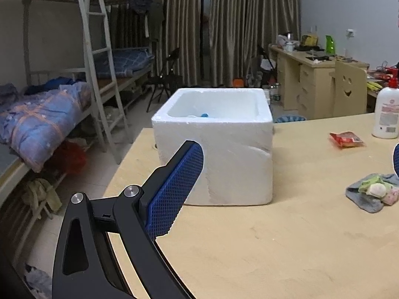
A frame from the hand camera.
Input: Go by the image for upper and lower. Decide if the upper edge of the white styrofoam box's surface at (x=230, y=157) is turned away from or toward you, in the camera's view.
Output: toward me
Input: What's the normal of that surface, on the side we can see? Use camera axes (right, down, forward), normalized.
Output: (-0.16, 0.51, -0.84)
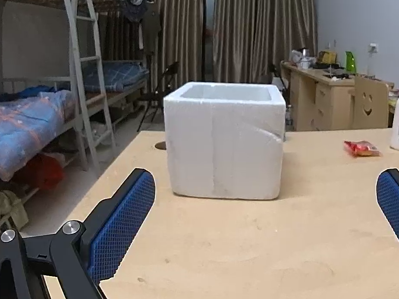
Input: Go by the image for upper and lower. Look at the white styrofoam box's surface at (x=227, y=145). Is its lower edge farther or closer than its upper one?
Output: farther
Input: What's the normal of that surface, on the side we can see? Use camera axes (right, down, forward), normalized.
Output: (-0.18, 0.39, -0.90)
